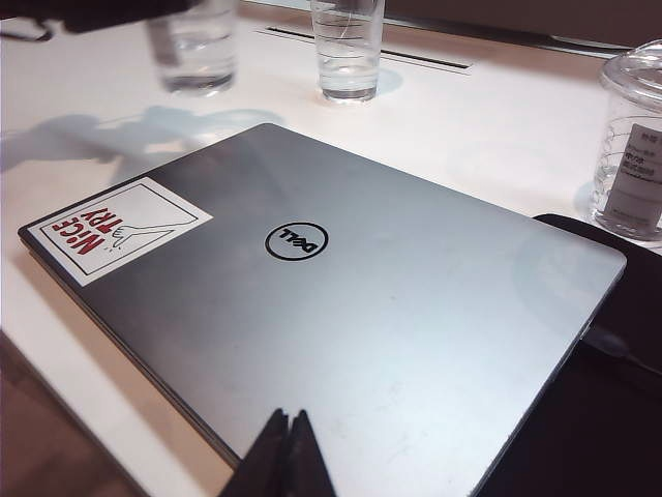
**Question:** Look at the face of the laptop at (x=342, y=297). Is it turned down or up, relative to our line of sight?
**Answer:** up

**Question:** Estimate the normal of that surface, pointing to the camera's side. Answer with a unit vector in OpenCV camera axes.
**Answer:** [-0.05, -0.78, -0.62]

